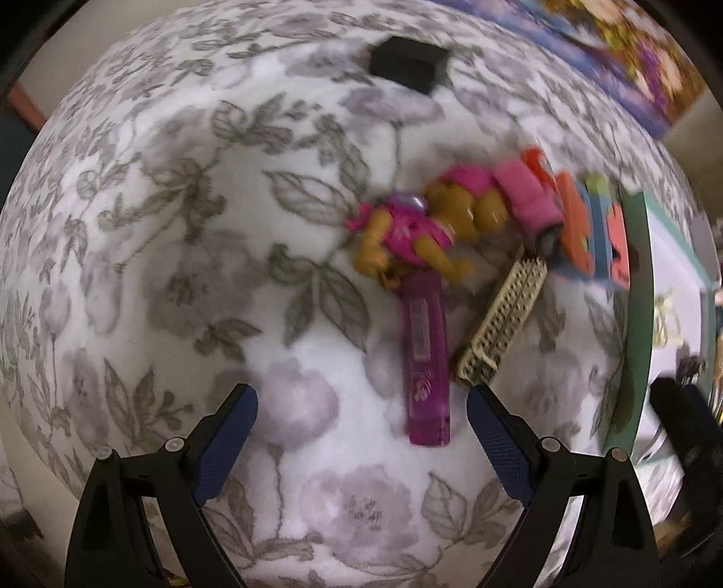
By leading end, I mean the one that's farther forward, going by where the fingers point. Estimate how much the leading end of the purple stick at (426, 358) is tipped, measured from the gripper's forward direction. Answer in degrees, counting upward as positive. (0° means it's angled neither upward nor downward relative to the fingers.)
69

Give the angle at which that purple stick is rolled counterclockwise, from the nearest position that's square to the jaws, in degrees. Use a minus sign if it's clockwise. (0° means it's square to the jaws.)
5

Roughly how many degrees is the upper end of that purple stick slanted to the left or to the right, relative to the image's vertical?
4 degrees left

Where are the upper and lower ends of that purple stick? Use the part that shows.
(418, 270) and (430, 447)

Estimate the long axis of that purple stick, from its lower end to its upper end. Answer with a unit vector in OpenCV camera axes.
[-0.07, -0.98, 0.16]

